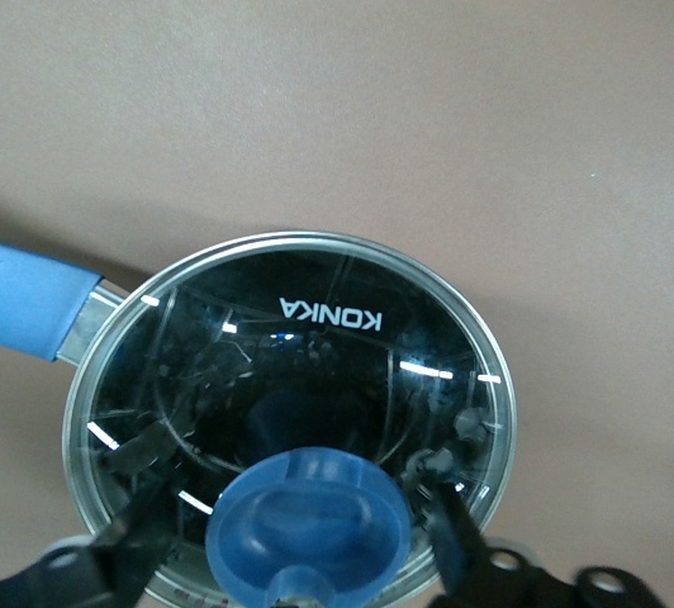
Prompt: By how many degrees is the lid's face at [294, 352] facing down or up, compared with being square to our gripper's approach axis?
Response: down by 5°

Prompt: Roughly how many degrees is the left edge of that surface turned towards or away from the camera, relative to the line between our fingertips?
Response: towards by 5°

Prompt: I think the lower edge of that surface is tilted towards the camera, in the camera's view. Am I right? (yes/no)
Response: no

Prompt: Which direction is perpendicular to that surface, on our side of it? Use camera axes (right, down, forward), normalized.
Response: [0.09, 0.16, -0.98]

